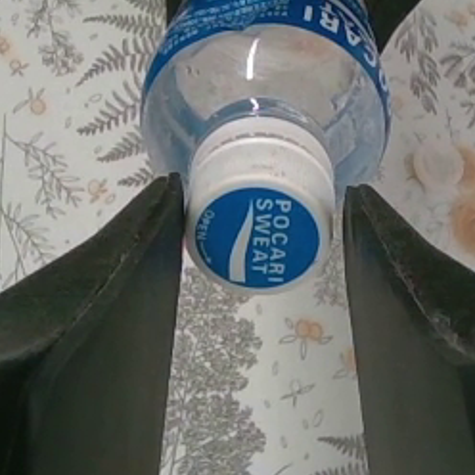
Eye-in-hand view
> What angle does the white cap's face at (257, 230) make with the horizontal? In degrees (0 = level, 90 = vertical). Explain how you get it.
Normal (right, down, forward): x=-0.06, y=0.53, z=-0.85
Up: x=0.32, y=-0.23, z=-0.92
Result: 50°
